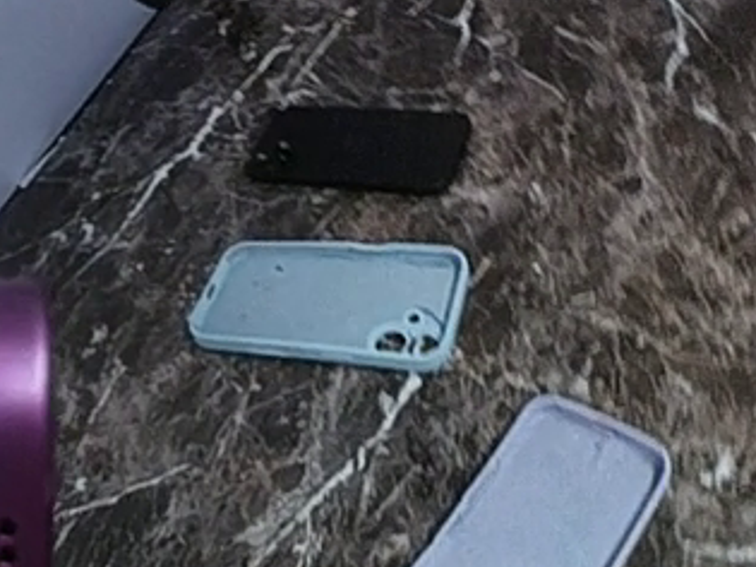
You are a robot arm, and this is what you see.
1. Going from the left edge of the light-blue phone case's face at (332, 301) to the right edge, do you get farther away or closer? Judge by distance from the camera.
closer
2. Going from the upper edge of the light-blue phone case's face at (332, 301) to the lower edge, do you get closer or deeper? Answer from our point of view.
closer
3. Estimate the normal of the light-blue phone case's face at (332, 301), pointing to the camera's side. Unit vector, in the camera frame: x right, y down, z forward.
x=-0.21, y=-0.65, z=-0.73
